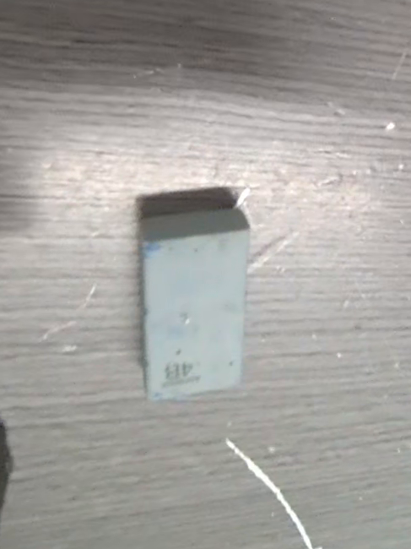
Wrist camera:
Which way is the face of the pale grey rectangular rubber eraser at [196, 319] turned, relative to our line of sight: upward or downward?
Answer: down
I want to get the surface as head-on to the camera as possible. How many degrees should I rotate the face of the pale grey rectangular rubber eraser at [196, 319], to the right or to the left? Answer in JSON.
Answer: {"turn": "left", "degrees": 18}
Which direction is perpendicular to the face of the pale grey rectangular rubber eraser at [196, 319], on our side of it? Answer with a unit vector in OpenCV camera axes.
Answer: (0.26, 0.54, -0.80)
